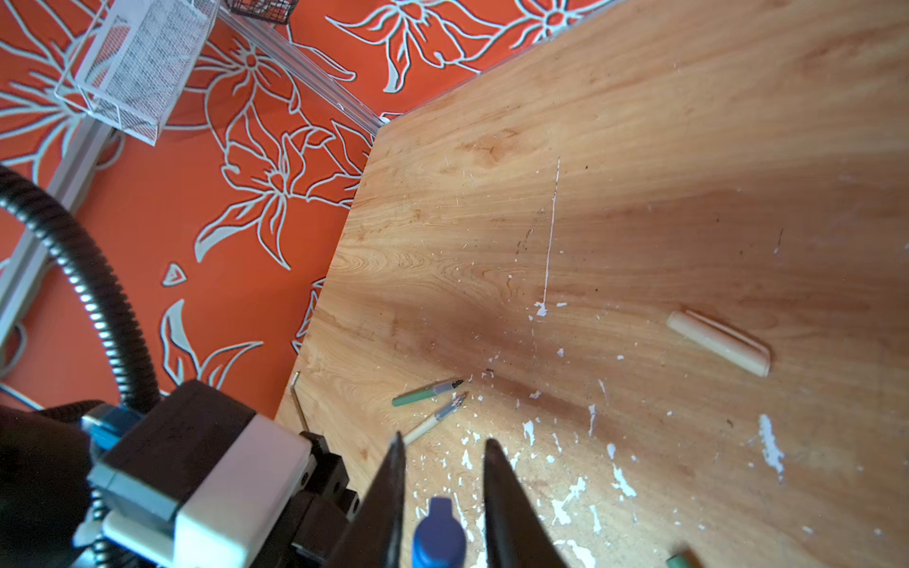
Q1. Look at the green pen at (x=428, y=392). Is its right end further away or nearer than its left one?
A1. Nearer.

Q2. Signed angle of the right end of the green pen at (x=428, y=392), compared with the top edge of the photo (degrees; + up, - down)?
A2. 17

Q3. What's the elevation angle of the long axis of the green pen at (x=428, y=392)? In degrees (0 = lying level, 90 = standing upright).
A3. 2°.

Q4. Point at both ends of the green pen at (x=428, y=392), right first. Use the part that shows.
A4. (x=463, y=381) and (x=392, y=403)

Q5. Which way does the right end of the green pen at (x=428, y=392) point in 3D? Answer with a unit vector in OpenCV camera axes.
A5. (0.76, -0.38, -0.52)

